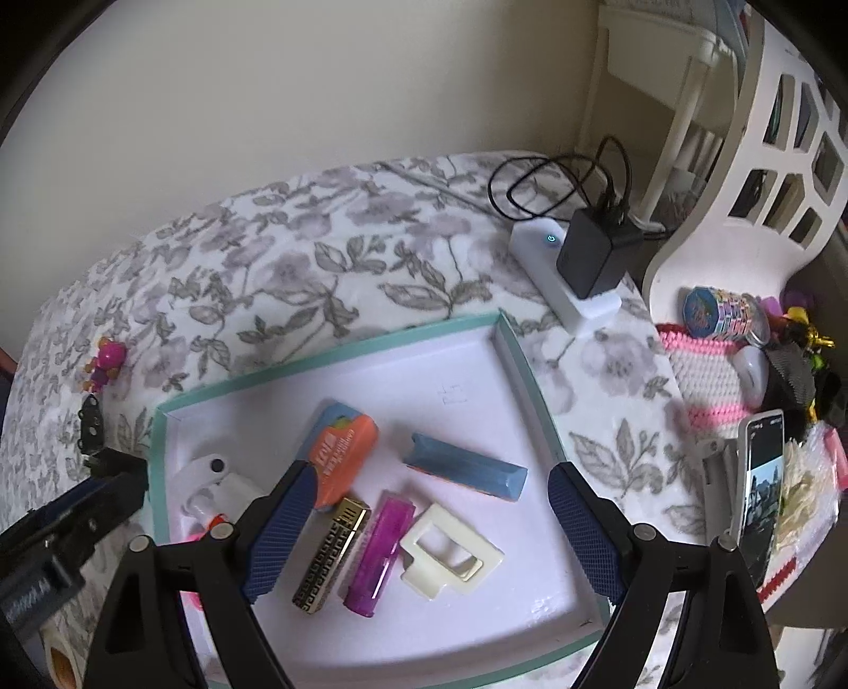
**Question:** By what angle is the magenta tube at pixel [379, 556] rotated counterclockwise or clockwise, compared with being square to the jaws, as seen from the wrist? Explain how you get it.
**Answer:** Ends: upper [400, 498]; lower [357, 613]
Axis, lower to upper (right, down, forward): [0.33, -0.81, 0.49]
Fingers: [0.02, -0.17, 0.99]
Result: 24 degrees clockwise.

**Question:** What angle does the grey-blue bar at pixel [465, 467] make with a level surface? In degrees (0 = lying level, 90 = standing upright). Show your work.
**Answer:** Ends: right [523, 487]; left [407, 446]
Axis, left to right (right, down, forward): [0.93, 0.31, -0.20]
Up: [-0.05, -0.51, -0.86]
Result: 2 degrees.

